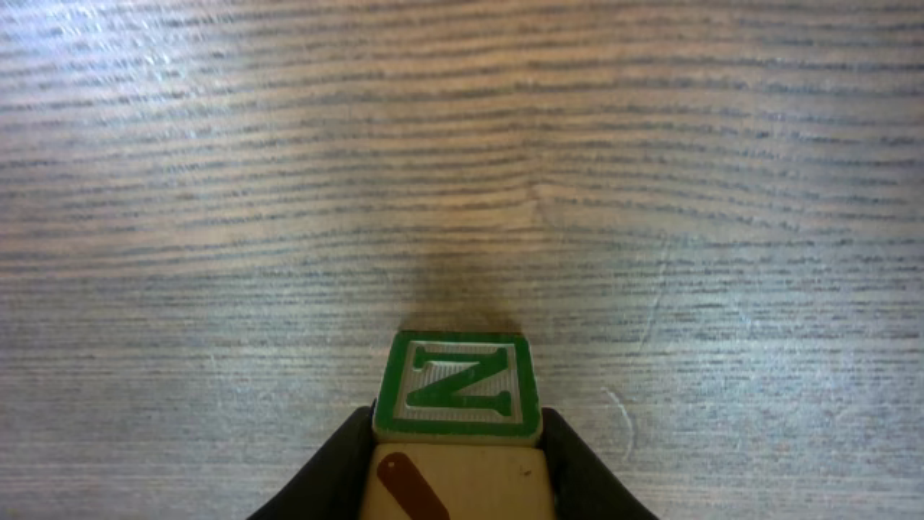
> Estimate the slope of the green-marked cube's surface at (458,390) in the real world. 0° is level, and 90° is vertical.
89 degrees
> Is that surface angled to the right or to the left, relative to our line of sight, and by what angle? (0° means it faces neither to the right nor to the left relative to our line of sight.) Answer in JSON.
{"direction": "right", "degrees": 4}
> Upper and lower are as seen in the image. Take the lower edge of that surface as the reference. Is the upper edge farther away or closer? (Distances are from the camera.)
Farther away
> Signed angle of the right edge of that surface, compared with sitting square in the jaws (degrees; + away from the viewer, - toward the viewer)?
2
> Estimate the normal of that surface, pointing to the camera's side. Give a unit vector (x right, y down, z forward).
(0.05, -0.90, -0.43)
